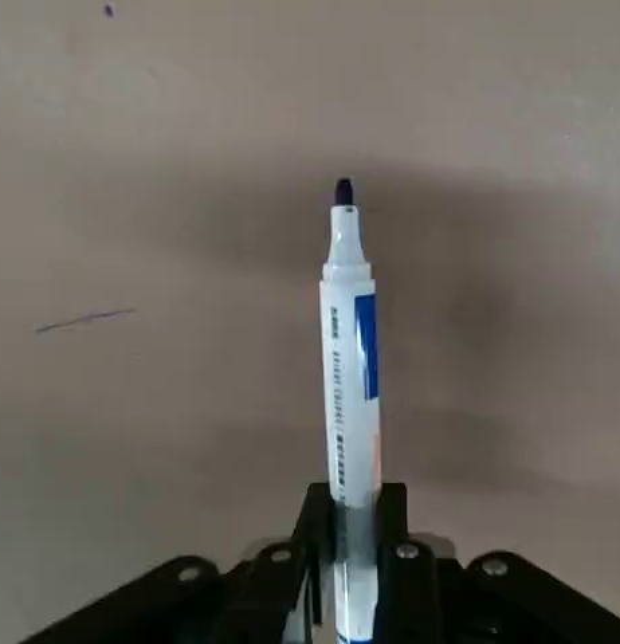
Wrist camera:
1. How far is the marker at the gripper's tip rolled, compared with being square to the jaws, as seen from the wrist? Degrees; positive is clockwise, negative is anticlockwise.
0
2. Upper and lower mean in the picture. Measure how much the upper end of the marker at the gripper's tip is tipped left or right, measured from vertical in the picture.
Left by 1°.
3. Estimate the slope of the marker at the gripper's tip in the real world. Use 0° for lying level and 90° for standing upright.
6°.
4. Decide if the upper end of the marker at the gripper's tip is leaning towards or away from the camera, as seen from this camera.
Towards the camera.
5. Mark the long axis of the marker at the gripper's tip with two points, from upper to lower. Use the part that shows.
345,179 and 357,643
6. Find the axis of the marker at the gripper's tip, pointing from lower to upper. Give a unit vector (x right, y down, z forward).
x=-0.03, y=-0.99, z=-0.10
